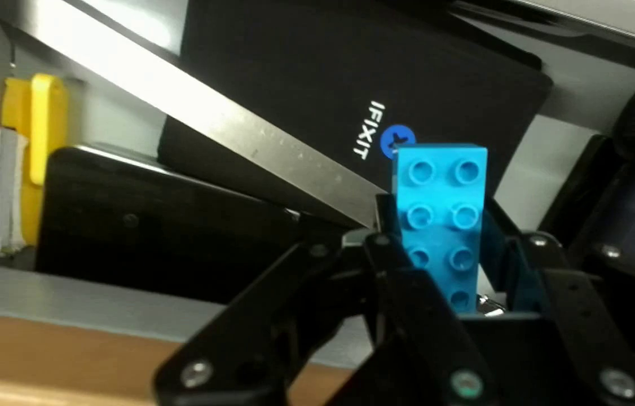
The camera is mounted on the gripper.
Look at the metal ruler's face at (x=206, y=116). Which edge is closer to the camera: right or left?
the right edge
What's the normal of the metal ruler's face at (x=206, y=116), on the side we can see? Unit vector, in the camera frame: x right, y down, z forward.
[-0.07, 0.28, -0.96]
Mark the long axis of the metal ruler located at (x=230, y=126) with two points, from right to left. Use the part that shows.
(x=379, y=212) and (x=25, y=7)
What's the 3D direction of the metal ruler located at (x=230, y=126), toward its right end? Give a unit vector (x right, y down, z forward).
[0.87, 0.49, 0.08]
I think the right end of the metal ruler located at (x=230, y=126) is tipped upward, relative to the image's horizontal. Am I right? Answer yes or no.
no
